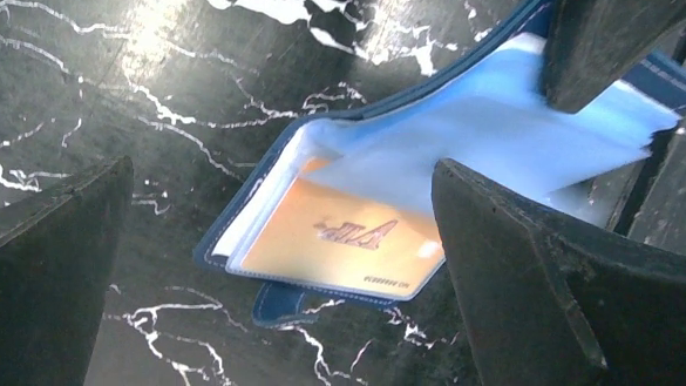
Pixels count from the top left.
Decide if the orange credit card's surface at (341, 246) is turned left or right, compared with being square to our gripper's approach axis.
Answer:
Right
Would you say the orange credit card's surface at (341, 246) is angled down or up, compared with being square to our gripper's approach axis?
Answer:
Up
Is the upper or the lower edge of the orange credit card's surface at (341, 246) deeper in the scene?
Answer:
The lower edge
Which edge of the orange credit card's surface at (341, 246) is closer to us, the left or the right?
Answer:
The left edge
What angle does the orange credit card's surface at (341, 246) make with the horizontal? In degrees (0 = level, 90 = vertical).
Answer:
30°
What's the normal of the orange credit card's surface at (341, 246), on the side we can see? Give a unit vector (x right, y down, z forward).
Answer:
(0.22, 0.68, -0.70)
